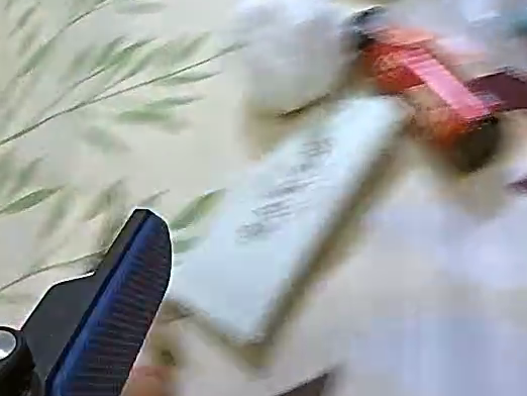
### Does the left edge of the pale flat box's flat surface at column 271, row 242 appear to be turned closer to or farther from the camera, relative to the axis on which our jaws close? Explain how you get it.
Normal (right, down, forward): [-0.28, -0.54, -0.79]
Line between the fingertips: [0.99, 0.02, -0.14]
Result: Farther from the camera

